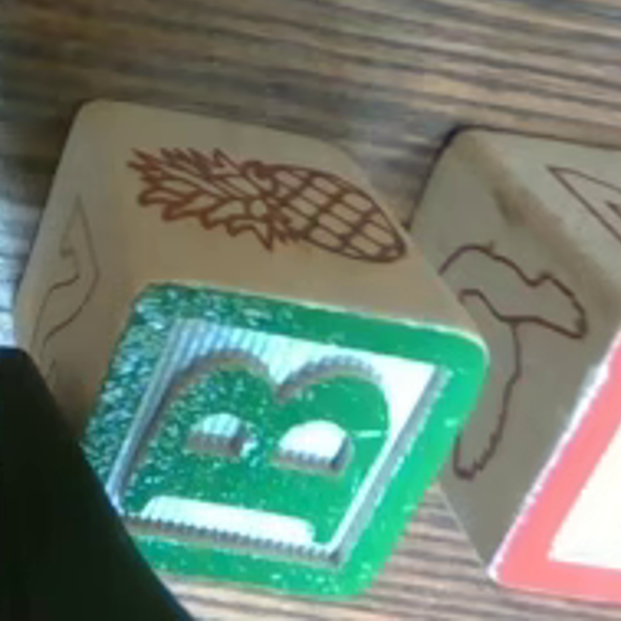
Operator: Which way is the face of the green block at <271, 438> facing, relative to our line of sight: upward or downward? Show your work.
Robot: Normal (right, down, forward): x=0.32, y=0.57, z=-0.76
Result: down
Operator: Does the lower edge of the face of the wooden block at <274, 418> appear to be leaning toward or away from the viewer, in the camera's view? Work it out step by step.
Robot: Normal (right, down, forward): x=0.32, y=0.57, z=-0.76
Result: away
